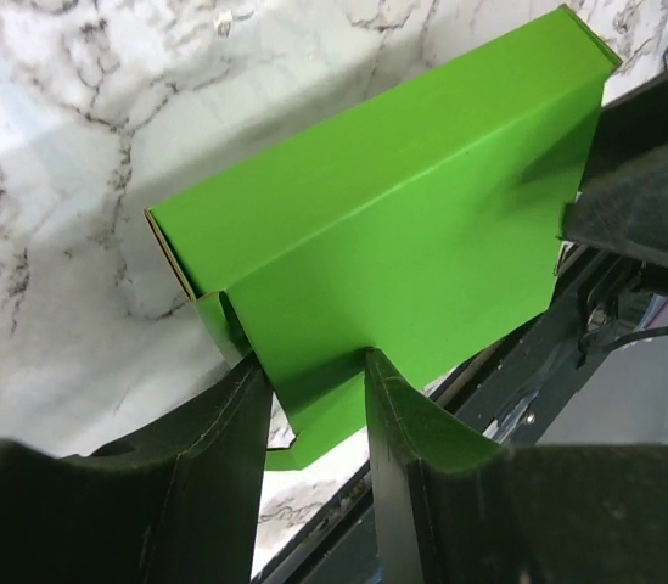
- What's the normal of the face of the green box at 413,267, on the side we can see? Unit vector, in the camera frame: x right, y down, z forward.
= (0.52, 0.60, -0.61)
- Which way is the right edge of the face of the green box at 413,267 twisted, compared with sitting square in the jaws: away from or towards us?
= Away
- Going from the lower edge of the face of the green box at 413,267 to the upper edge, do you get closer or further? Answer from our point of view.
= Closer
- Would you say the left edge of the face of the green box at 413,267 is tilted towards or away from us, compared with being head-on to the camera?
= Towards
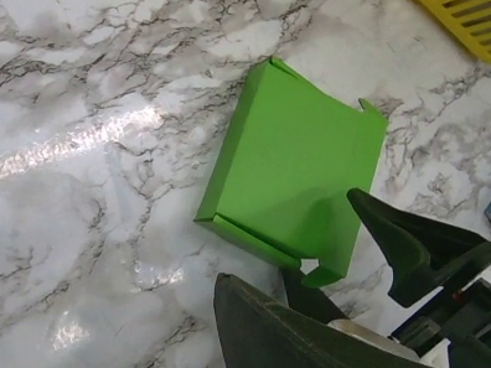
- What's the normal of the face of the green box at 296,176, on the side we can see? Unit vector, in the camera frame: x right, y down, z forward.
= (0.51, -0.18, -0.84)
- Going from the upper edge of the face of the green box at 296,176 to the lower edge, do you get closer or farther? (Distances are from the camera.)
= Closer
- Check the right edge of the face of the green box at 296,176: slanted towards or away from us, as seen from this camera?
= Away
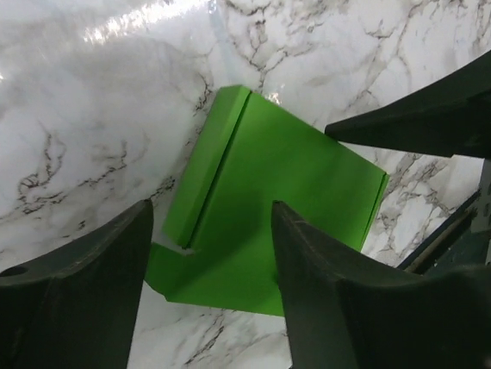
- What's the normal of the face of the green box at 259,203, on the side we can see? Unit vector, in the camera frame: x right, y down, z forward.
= (0.53, 0.16, -0.83)
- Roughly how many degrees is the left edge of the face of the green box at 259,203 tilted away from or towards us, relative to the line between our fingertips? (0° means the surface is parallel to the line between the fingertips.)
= Towards by 29°
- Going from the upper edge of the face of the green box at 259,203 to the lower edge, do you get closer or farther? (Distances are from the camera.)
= Farther
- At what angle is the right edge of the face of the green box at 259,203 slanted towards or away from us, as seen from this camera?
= Away by 35°
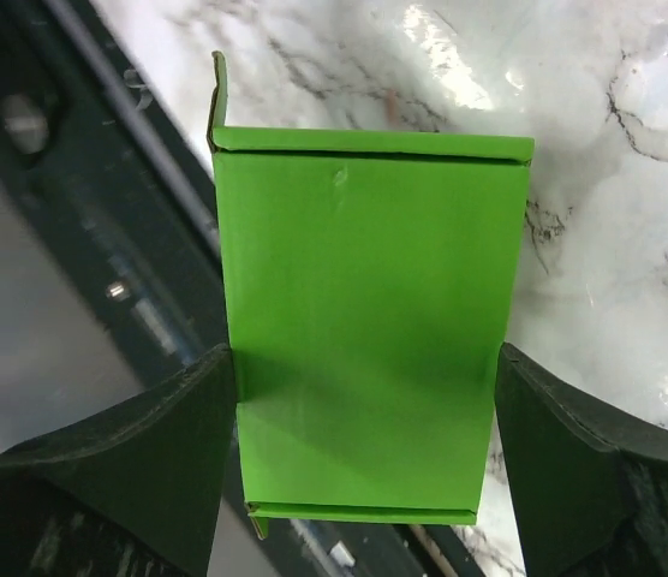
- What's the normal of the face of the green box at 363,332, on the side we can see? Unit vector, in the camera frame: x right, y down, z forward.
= (-0.10, 0.36, -0.93)
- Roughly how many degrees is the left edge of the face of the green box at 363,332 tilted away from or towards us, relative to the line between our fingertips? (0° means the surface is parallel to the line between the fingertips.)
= 0°
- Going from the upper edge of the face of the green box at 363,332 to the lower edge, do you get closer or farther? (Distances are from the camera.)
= Farther
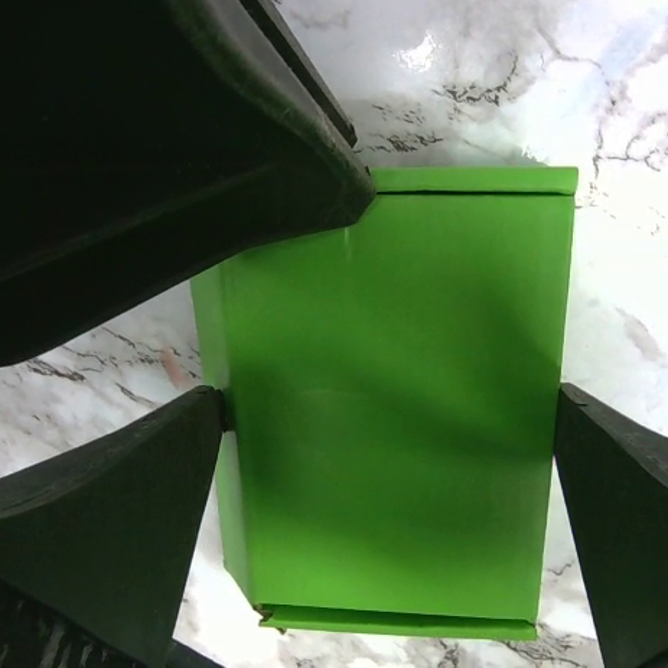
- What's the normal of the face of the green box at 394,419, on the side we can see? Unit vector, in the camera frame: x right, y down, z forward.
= (-0.18, 0.27, -0.95)
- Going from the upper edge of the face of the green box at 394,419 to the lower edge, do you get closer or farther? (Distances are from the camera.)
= Farther
